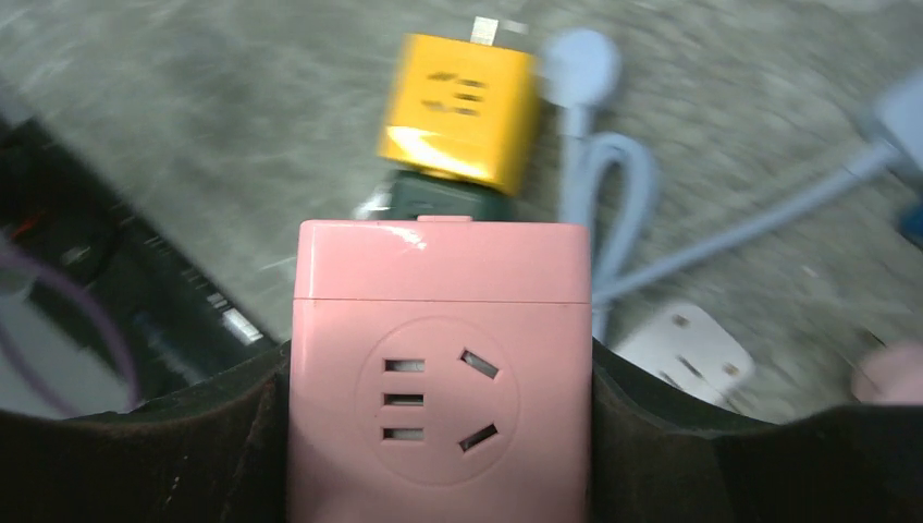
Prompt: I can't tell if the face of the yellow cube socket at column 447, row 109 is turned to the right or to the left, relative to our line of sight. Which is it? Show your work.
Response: Normal (right, down, forward): (-0.25, 0.03, -0.97)
Result: left

